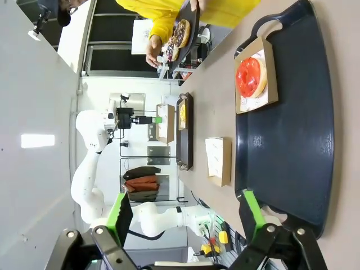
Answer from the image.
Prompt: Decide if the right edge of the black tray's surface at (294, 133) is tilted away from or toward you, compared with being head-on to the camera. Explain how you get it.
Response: Normal (right, down, forward): [-0.97, -0.01, -0.23]
Result: Toward

